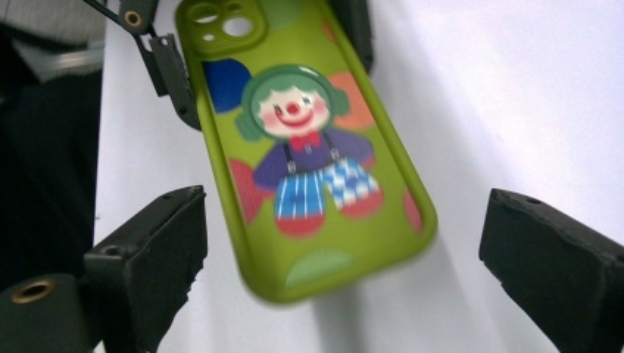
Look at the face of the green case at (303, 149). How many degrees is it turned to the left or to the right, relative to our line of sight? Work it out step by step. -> Normal (right, down, forward): x=0.03, y=-0.37, z=-0.93
Result: 0 degrees
